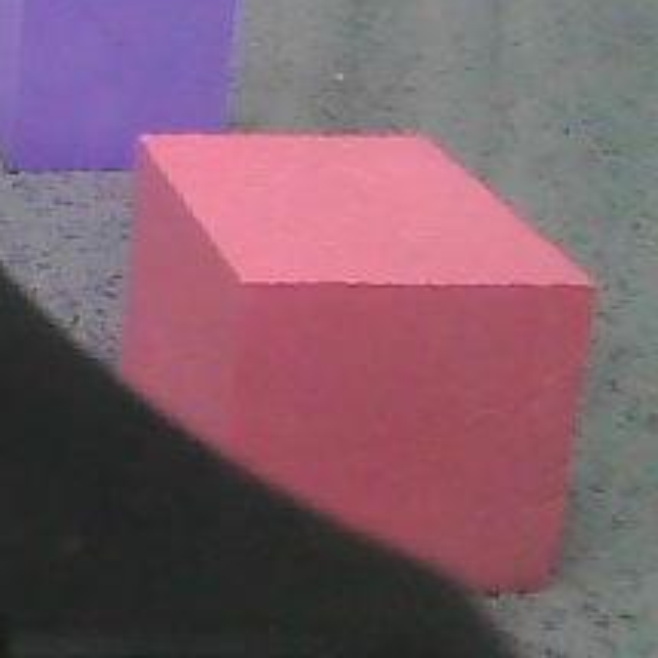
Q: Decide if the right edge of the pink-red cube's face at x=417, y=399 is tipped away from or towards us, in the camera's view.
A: away
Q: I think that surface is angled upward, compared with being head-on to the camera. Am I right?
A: no
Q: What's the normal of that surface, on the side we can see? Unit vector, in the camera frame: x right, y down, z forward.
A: x=0.35, y=0.49, z=-0.80
